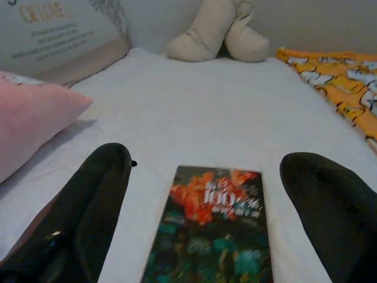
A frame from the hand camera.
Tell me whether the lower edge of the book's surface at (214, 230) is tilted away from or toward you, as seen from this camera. Toward
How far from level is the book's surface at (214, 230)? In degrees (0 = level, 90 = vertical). 1 degree
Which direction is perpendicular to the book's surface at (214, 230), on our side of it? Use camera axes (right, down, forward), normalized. [0.00, -0.84, -0.54]
